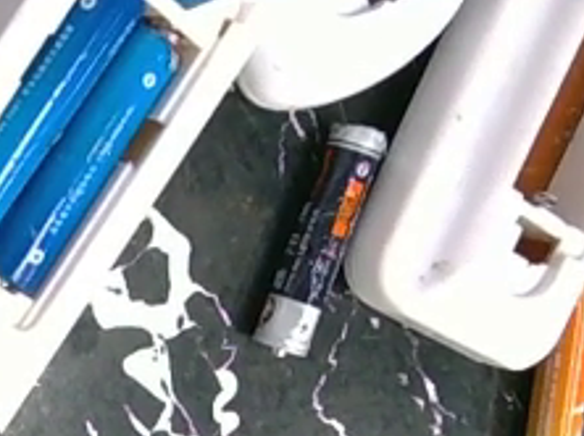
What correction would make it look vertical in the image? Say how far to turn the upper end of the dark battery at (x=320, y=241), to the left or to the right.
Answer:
Turn it 22° to the left.
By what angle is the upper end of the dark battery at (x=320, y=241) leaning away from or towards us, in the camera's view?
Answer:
2° away from us.
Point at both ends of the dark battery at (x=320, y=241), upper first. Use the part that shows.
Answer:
(x=367, y=125) and (x=274, y=353)
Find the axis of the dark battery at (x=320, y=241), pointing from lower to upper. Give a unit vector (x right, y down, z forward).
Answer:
(0.35, -0.94, 0.04)
